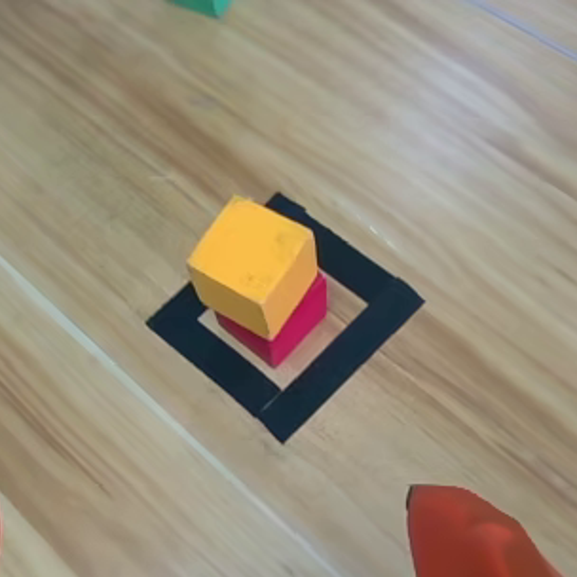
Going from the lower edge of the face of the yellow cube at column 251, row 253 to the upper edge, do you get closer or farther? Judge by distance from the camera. Farther.
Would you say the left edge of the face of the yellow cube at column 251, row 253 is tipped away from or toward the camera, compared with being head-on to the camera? Away.
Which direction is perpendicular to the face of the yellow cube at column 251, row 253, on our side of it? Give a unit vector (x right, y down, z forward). x=-0.12, y=-0.39, z=-0.91
